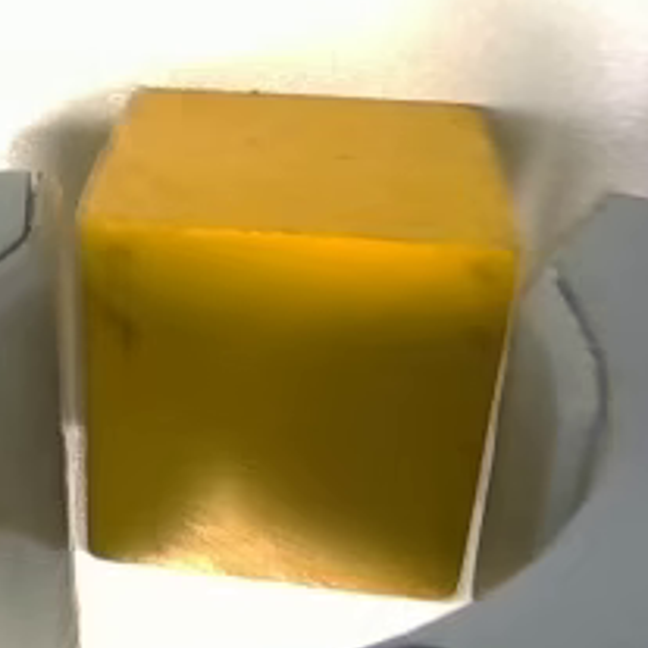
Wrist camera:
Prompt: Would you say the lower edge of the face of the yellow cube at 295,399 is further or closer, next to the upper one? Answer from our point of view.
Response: further

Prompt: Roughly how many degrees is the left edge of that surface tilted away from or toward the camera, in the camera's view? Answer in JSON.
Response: {"direction": "away", "degrees": 3}

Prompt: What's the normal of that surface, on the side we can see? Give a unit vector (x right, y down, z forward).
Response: (-0.02, 0.41, -0.91)

